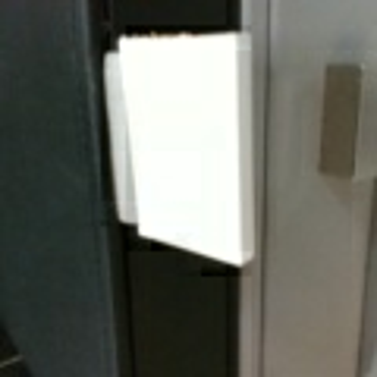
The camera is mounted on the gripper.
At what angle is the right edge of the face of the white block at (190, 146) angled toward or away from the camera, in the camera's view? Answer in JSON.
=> {"direction": "toward", "degrees": 42}
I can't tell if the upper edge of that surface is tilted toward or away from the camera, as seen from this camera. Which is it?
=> toward
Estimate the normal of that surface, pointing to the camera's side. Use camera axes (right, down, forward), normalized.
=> [-0.67, 0.24, -0.71]
